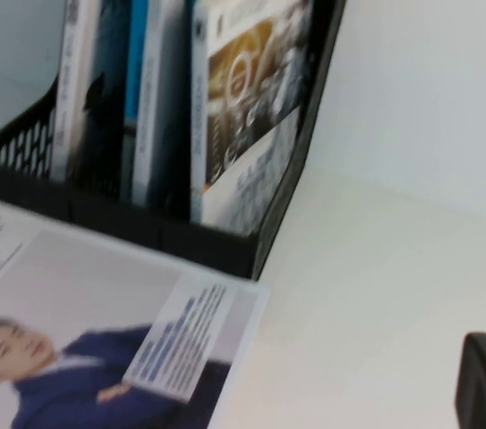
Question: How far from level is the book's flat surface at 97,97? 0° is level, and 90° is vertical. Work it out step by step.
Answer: Normal (right, down, forward): [0.90, 0.36, -0.25]
Up: [0.12, -0.75, -0.65]
Result: 90 degrees.

